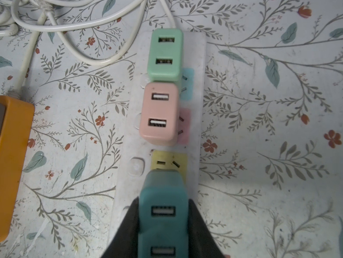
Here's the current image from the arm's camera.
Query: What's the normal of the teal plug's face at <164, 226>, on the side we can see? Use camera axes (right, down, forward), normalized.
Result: (0.05, -0.05, -1.00)
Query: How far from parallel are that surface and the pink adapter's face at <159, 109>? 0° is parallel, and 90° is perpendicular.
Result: 8 degrees
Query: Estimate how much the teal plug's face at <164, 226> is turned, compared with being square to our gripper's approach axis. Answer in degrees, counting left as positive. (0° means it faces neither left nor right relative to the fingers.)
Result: 1
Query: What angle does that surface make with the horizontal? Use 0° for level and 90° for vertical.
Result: 9 degrees
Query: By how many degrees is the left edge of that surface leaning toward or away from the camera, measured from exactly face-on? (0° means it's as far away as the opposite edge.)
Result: 0 degrees
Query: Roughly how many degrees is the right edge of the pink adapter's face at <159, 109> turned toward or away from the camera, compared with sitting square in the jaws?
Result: 6 degrees toward the camera
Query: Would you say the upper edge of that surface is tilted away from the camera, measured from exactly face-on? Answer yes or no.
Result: yes
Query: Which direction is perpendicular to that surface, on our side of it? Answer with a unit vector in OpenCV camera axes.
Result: (-0.04, -0.16, -0.99)
